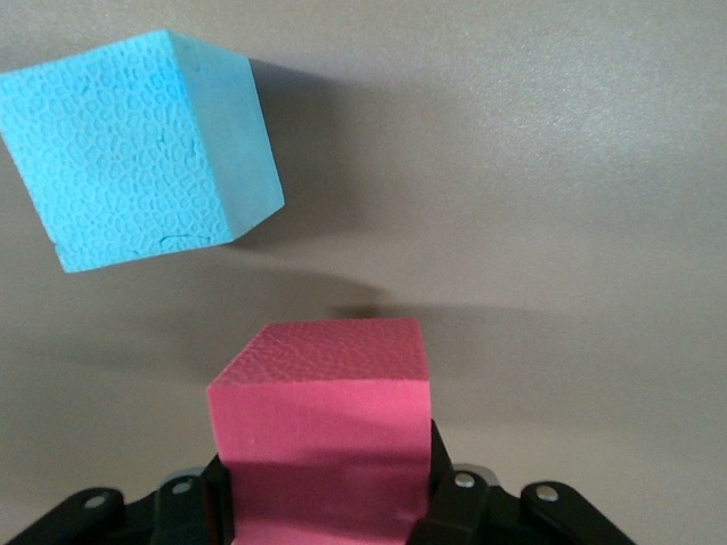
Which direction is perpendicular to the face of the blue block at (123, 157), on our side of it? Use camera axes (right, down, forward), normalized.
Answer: x=-0.09, y=0.34, z=-0.94
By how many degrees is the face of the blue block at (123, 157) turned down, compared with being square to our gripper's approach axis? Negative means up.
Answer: 13
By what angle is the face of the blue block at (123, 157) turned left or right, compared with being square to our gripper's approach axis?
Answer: 6° left
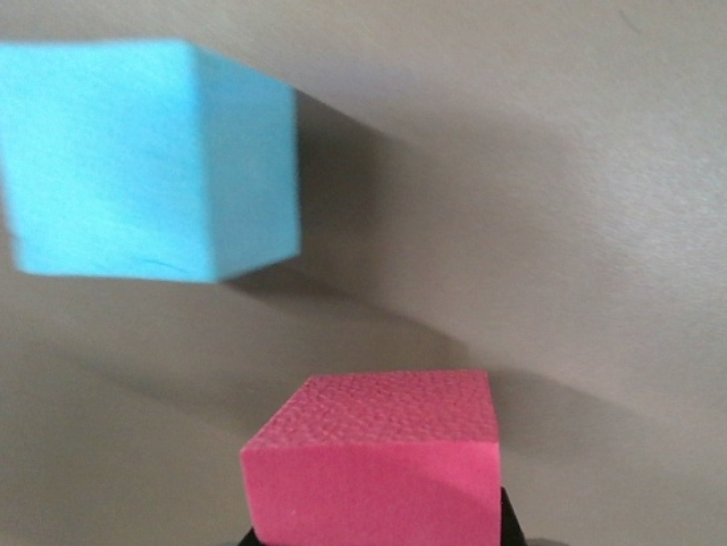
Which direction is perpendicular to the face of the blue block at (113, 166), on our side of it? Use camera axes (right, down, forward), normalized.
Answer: x=-0.26, y=0.17, z=-0.95
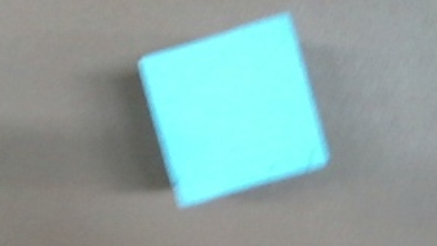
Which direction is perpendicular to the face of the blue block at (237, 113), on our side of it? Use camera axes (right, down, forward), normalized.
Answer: x=0.09, y=0.01, z=-1.00
